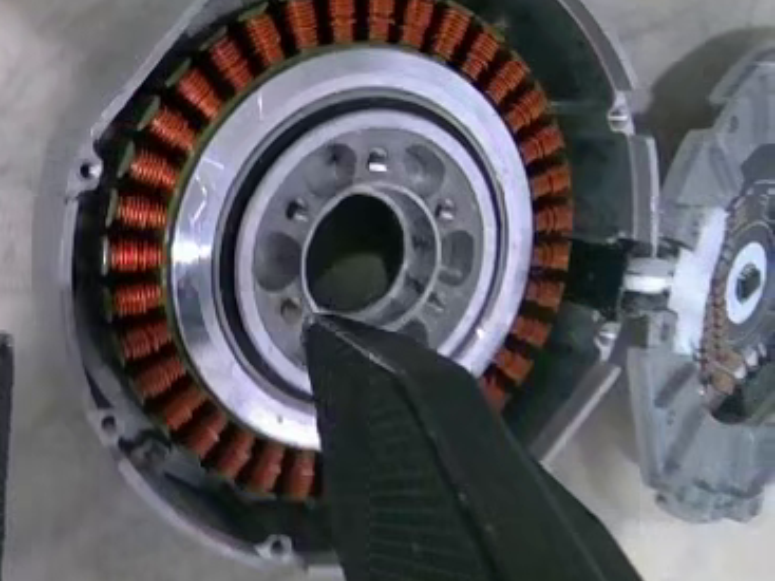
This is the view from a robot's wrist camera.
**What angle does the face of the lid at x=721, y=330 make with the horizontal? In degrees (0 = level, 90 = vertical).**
9 degrees

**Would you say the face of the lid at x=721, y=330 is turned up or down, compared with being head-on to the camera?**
Down

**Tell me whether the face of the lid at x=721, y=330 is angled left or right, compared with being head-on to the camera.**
Right

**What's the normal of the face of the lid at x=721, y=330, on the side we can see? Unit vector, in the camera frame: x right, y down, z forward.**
(0.63, 0.24, -0.74)

